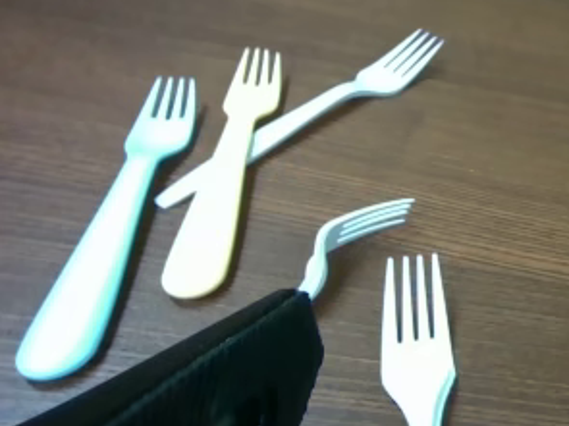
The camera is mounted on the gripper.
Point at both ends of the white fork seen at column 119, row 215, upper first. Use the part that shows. column 184, row 77 and column 40, row 379
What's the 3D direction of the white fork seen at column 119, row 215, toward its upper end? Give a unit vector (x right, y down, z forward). x=0.10, y=-0.72, z=0.69
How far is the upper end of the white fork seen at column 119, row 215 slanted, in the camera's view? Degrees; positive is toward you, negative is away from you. -43
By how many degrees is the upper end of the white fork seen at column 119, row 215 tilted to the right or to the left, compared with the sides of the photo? To the right by 26 degrees
